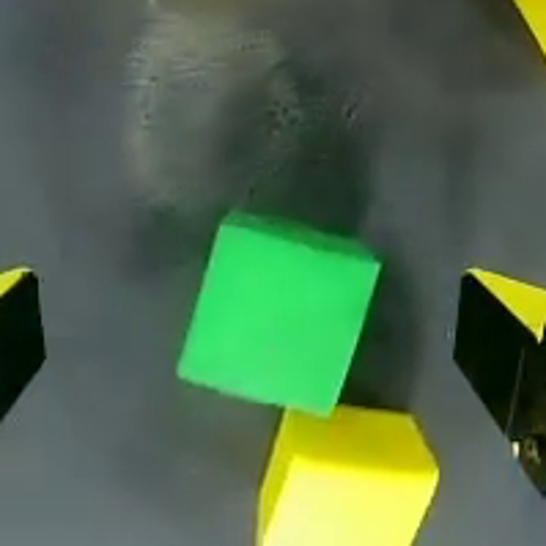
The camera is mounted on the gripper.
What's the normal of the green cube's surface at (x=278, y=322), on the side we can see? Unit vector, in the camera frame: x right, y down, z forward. [0.00, 0.22, -0.97]
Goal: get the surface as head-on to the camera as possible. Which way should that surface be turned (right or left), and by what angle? turn it 1° left
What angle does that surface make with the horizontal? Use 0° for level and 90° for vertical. 2°
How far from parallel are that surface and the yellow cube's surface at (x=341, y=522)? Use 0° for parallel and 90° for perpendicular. 2°
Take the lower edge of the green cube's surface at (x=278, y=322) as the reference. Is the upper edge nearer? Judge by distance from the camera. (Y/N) Y
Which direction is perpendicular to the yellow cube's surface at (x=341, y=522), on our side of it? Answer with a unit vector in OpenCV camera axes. [-0.03, 0.20, -0.98]
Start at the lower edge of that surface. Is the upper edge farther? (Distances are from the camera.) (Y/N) N
